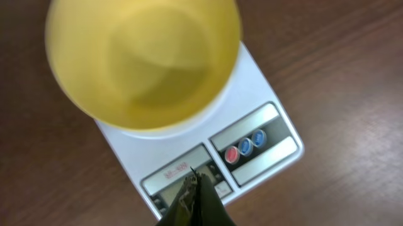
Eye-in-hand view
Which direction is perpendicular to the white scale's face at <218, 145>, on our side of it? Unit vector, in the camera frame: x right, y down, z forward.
x=0.05, y=0.05, z=-1.00
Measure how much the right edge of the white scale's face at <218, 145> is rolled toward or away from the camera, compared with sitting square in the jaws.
3° away from the camera
